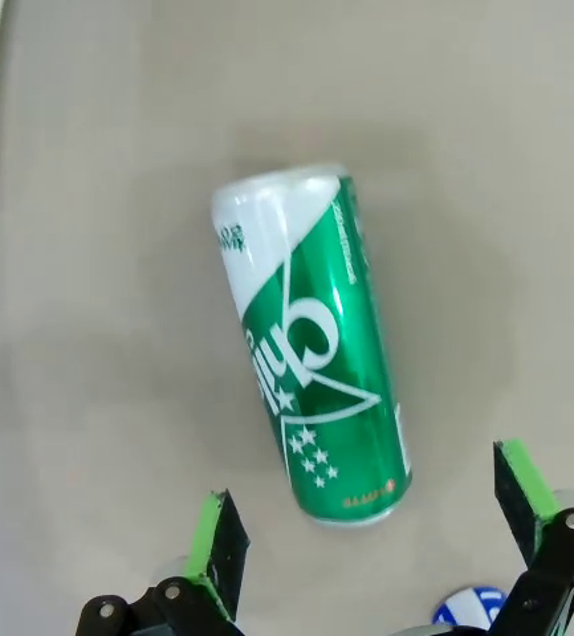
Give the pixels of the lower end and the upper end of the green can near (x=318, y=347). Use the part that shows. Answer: (x=363, y=524) and (x=275, y=171)
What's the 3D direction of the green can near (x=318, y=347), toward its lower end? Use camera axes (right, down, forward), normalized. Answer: [0.24, 0.94, 0.24]
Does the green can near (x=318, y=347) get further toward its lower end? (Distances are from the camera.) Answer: yes
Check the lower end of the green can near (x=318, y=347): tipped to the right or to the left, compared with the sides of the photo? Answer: to the right
